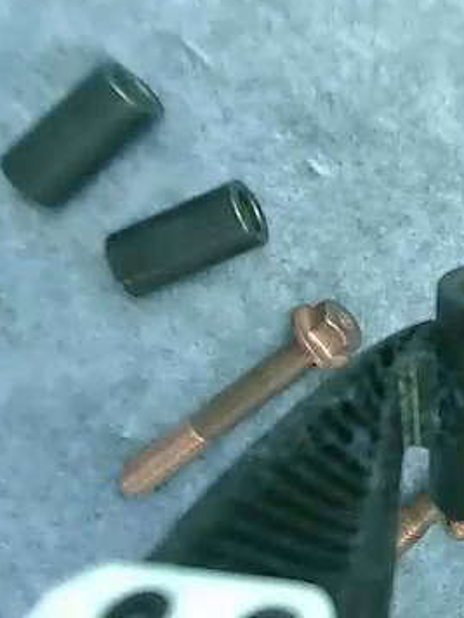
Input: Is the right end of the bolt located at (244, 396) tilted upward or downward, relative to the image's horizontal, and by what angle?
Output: upward by 38 deg
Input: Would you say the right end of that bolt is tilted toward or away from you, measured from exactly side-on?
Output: toward me
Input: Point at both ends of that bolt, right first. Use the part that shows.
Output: (350, 314) and (122, 490)
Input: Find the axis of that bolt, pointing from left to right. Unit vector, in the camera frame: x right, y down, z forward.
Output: x=0.67, y=-0.56, z=-0.49
